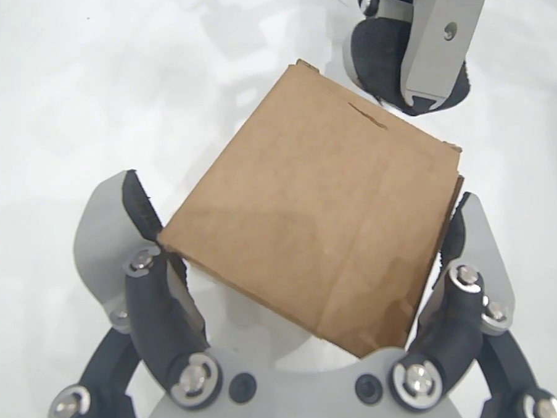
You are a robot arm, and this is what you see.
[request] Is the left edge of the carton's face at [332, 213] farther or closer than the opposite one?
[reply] Closer.
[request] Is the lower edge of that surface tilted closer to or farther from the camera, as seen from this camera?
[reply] Closer to the camera.
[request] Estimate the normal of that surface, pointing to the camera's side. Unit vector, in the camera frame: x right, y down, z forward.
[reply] x=0.16, y=-0.27, z=-0.95
